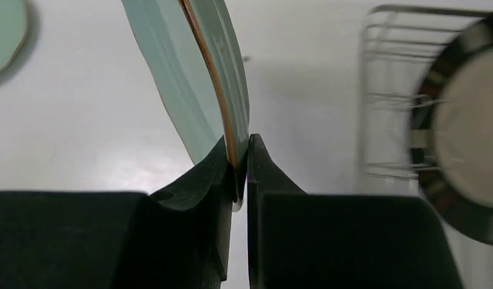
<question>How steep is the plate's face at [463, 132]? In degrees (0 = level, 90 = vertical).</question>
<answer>50°</answer>
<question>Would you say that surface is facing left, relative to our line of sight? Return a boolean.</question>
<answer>True</answer>
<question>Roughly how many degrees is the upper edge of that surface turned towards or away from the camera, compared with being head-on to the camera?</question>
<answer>7° away</answer>
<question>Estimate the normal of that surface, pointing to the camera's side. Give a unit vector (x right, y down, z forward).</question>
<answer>[-0.81, -0.11, -0.57]</answer>
